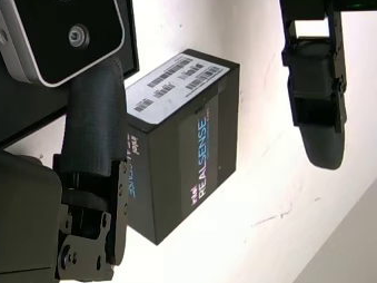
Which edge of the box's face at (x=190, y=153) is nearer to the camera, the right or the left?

The left edge

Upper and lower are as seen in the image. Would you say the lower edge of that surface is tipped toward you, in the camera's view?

No

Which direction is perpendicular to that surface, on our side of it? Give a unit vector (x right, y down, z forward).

(0.77, 0.34, -0.54)

